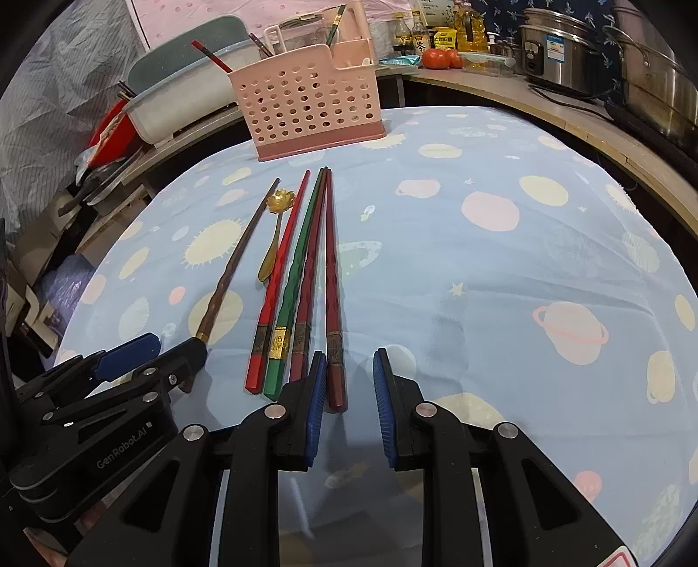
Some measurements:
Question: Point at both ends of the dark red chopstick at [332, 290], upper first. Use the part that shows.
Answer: [329, 168] and [338, 412]

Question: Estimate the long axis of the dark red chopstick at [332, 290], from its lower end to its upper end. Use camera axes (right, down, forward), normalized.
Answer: x=-0.07, y=-0.74, z=0.67

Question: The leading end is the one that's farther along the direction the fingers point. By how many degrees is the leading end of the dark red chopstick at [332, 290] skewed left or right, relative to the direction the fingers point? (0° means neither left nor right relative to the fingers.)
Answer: left by 5 deg

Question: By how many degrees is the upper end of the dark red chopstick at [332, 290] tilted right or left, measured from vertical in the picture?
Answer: left by 2 deg

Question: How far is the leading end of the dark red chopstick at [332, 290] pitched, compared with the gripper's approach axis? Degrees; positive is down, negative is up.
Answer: -35

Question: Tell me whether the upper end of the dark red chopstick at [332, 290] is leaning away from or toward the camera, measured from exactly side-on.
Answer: away

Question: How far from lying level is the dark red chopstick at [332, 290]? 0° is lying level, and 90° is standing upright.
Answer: 1 deg

